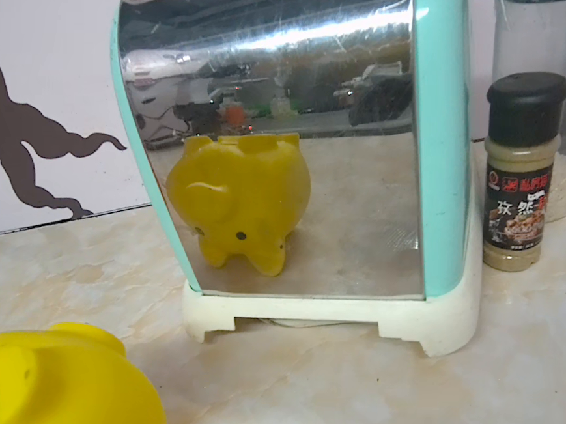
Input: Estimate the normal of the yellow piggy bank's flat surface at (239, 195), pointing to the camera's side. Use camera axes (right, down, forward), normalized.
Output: [-0.28, 0.47, -0.84]
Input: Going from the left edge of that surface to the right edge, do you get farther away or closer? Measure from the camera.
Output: Closer.
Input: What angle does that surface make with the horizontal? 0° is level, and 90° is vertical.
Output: 86°.
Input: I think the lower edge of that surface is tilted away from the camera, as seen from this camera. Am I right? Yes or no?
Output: Yes.
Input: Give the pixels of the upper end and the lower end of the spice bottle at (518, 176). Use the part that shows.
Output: (526, 72) and (510, 271)
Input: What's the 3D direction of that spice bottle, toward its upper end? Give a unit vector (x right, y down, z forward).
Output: [-0.19, -0.91, -0.37]
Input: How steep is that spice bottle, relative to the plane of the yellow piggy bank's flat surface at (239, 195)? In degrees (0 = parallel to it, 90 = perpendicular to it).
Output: 4°.
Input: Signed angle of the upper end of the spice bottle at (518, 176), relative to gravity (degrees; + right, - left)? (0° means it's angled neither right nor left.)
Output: -2
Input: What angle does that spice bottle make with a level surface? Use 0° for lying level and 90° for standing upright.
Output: 82°.
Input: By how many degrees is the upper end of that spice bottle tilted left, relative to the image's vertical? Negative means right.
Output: -5
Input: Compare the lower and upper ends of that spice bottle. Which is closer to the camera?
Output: Upper.
